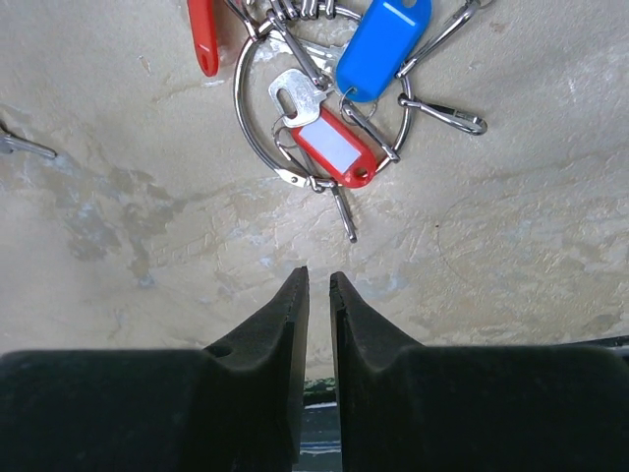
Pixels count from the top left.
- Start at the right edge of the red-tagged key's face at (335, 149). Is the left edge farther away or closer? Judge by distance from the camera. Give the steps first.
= Normal (right, down, forward): x=-0.30, y=0.40, z=-0.86
Result: Farther away
